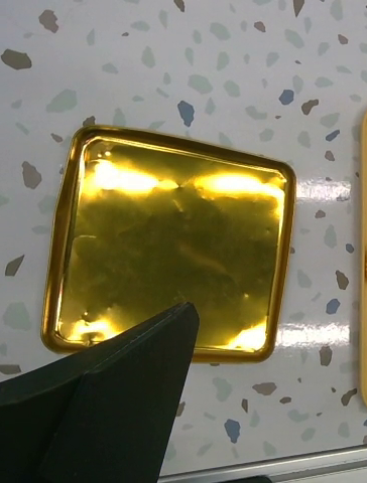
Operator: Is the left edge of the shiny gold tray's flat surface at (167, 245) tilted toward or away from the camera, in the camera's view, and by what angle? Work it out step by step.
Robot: Normal (right, down, forward): x=-0.05, y=-0.01, z=-1.00
Result: away by 5°
